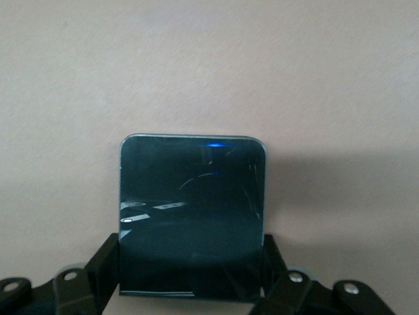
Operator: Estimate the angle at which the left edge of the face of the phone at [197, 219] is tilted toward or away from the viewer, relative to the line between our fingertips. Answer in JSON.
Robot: {"direction": "away", "degrees": 2}
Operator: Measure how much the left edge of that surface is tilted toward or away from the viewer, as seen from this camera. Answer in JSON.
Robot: {"direction": "away", "degrees": 4}
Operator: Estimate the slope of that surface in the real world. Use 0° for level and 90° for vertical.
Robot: 4 deg
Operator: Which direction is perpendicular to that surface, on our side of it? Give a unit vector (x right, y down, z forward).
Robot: [-0.03, 0.07, -1.00]
